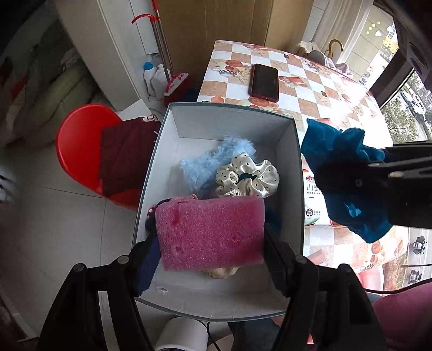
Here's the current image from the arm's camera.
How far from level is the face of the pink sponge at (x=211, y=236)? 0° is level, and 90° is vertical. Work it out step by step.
Normal (right, down, forward): [0.03, -0.07, -1.00]
Up: [0.02, -0.34, -0.94]
Result: 16°.
